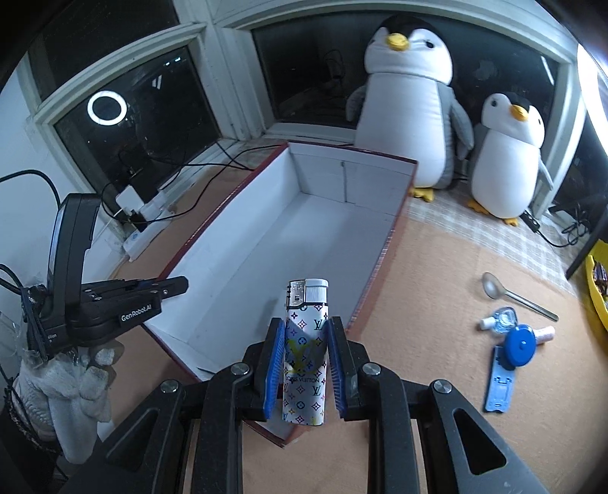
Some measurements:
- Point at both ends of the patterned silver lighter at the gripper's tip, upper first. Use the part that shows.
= (310, 278) and (301, 425)
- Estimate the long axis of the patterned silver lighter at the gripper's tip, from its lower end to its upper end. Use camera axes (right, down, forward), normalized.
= (0.06, -0.92, 0.40)
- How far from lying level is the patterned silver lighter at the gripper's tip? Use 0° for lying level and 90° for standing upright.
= 14°
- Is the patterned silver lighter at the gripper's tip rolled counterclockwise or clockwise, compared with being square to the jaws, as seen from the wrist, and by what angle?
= 4° clockwise
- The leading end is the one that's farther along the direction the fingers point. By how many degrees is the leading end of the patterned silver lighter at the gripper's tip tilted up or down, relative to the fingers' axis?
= 56° up
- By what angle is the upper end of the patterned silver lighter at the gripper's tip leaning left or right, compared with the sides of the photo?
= 3° right
